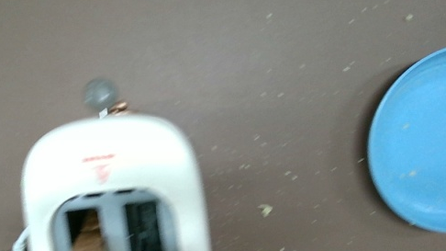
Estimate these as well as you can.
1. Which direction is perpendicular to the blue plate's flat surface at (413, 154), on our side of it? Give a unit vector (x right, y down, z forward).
[0.20, -0.02, -0.98]
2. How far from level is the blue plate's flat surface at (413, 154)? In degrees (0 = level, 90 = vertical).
1 degree
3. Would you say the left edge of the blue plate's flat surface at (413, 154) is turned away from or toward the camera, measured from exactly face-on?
toward
